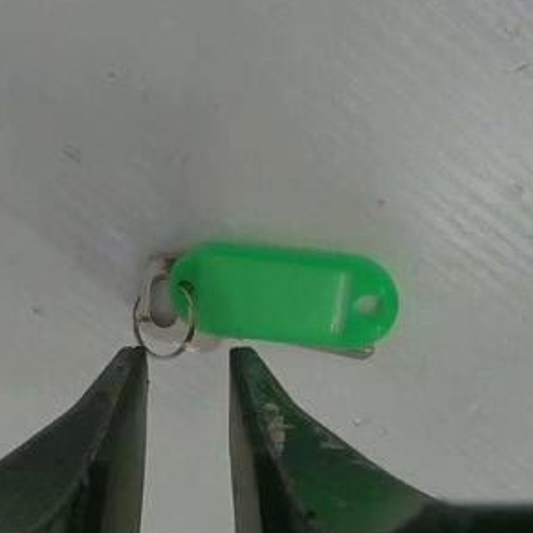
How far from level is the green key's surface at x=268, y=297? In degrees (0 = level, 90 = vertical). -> 4°
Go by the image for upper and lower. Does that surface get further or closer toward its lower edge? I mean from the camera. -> Further
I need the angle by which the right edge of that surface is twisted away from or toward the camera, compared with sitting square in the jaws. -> Toward the camera by 13°
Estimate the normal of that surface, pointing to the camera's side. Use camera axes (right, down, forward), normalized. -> (-0.13, 0.46, -0.88)
